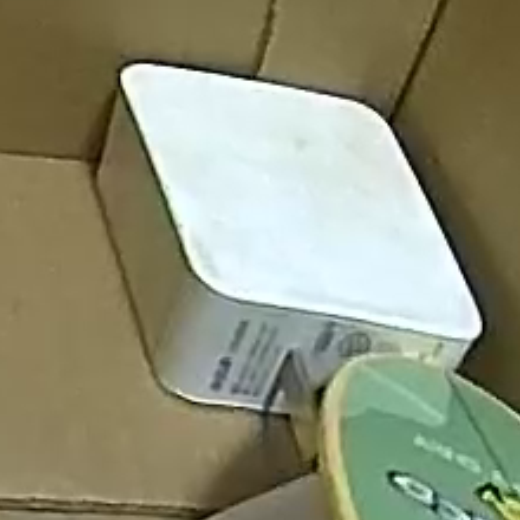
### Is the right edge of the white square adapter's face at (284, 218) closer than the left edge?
no

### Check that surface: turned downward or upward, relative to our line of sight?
upward

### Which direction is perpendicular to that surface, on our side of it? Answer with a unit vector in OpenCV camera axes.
(0.30, -0.69, -0.66)

